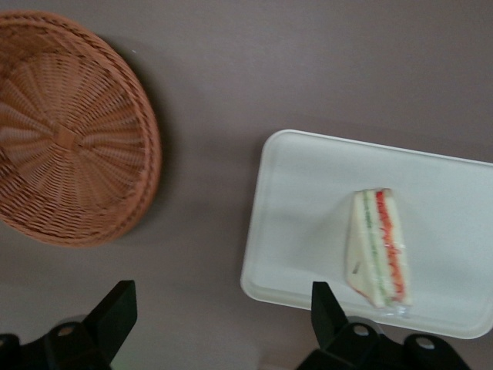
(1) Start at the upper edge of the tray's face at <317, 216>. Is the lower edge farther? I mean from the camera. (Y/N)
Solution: Y
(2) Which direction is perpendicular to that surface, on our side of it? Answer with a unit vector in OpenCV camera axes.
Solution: (-0.11, 0.29, -0.95)
